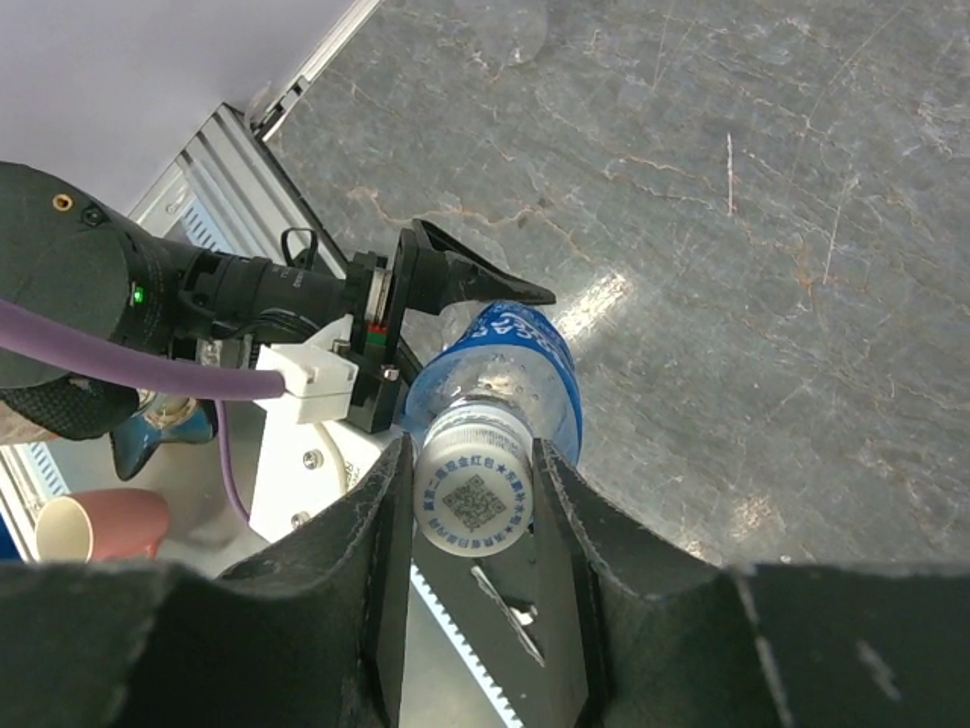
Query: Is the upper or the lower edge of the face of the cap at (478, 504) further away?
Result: Lower
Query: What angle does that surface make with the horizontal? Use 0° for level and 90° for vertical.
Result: 34°
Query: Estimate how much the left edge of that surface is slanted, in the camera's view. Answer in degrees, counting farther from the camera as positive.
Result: 0
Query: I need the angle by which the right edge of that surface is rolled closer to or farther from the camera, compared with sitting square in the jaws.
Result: 0°
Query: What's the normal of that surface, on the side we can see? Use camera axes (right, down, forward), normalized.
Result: (0.01, 0.43, -0.90)
